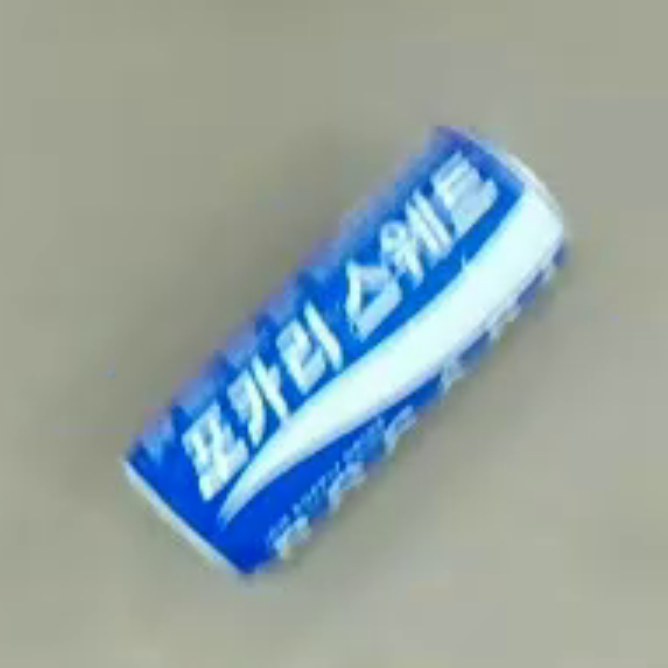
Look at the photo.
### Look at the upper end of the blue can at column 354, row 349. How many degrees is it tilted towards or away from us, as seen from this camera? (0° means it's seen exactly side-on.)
5 degrees away from us

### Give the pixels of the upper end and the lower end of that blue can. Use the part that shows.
column 525, row 169 and column 182, row 529

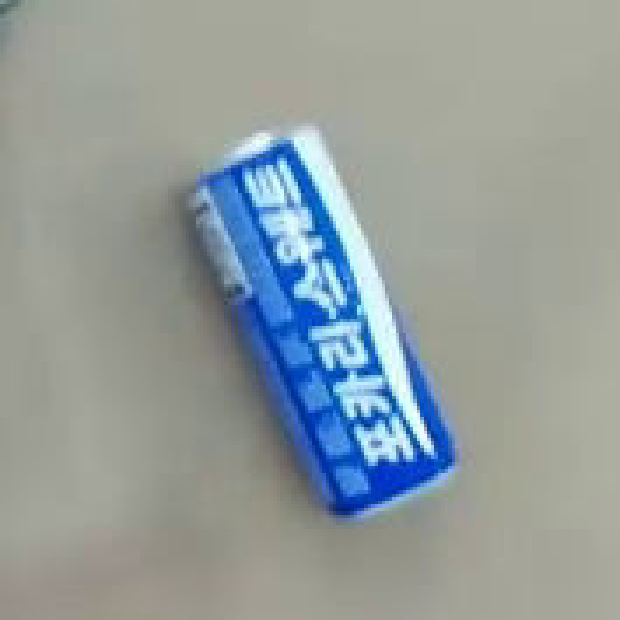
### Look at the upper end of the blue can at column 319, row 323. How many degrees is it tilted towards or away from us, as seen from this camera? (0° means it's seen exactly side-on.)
4 degrees towards us

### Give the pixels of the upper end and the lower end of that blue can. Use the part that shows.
column 245, row 142 and column 394, row 503

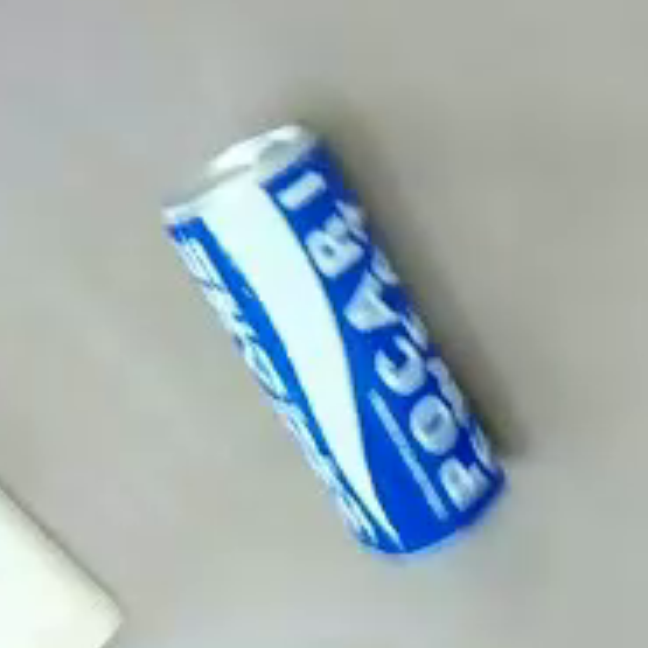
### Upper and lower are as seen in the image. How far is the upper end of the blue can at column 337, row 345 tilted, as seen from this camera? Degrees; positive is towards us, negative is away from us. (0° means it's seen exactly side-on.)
20

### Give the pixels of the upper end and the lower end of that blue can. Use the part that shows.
column 223, row 153 and column 451, row 537

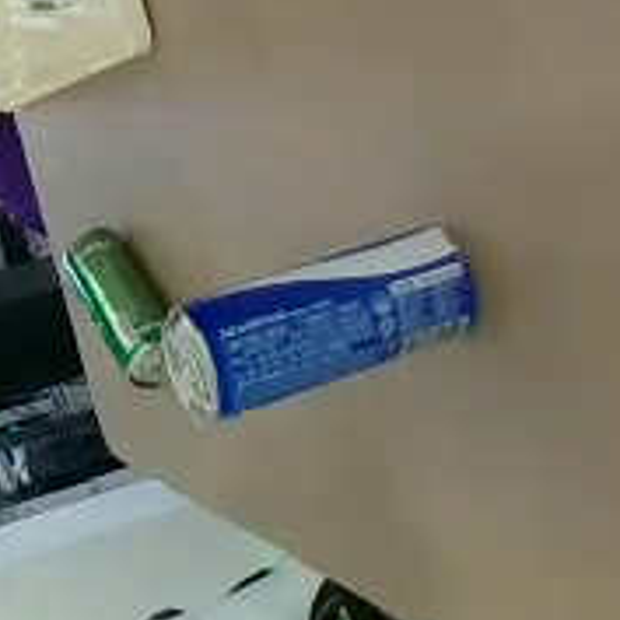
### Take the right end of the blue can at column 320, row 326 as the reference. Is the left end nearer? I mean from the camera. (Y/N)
Y

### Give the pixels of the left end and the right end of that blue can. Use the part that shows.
column 169, row 378 and column 472, row 276

